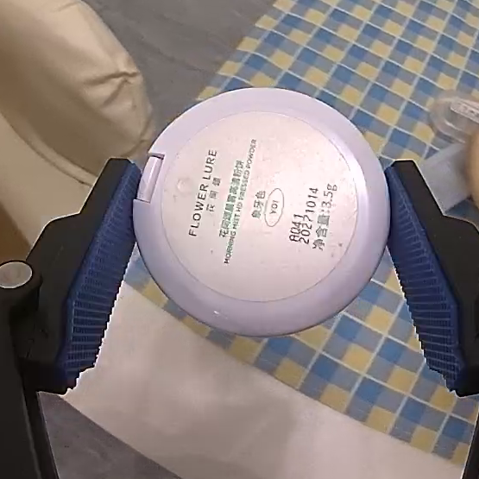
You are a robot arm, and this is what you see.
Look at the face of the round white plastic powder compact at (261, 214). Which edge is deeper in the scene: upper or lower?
the upper edge
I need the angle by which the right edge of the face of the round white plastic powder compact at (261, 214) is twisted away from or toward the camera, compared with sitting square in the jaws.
0°
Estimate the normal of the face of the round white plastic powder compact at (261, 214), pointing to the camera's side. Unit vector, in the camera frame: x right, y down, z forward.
[-0.02, -0.10, -0.99]
